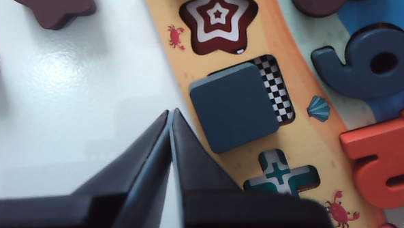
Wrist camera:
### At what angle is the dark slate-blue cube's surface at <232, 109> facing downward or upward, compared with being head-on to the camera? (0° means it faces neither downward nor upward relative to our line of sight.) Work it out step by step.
Normal (right, down, forward): (-0.06, 0.30, -0.95)
Result: 17 degrees down

